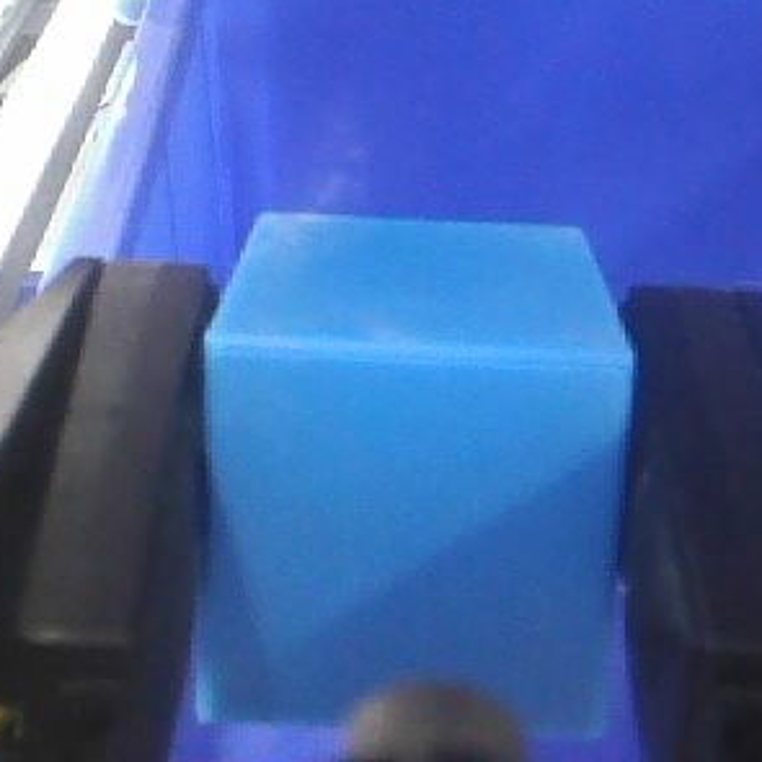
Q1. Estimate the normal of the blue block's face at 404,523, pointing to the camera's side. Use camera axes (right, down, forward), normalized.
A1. (-0.05, 0.46, -0.89)

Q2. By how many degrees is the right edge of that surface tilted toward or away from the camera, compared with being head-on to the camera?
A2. Toward by 2°

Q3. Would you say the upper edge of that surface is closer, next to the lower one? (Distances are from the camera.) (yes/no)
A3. Yes

